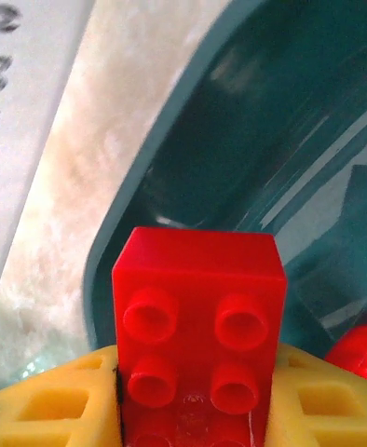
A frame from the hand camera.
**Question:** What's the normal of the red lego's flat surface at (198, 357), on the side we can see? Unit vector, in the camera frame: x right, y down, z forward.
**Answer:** [-0.09, 0.26, -0.96]

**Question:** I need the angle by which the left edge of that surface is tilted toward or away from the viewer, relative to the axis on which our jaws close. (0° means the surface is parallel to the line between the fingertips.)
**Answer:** away by 4°

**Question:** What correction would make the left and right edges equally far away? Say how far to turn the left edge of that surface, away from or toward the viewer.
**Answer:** turn it toward the viewer by 4°

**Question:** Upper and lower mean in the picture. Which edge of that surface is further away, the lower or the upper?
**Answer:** lower

